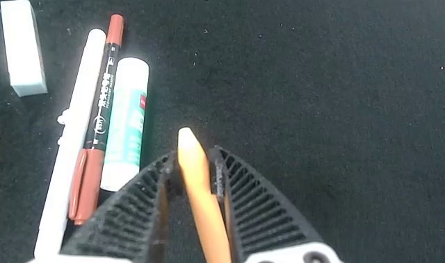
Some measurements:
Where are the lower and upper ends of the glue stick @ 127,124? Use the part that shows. 116,192 and 137,58
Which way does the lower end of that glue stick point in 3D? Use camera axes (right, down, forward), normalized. [-0.01, 0.92, -0.39]
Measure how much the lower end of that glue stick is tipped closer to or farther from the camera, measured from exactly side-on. 24° closer
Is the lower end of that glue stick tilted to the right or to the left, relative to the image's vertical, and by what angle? 9° left
